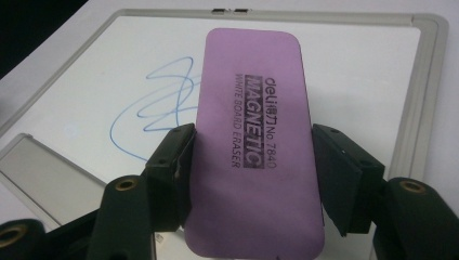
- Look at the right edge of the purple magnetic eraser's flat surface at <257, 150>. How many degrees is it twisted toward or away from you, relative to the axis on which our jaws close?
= 0°
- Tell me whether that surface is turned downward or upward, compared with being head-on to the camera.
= up
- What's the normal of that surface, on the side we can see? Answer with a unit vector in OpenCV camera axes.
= [0.01, -0.40, -0.91]
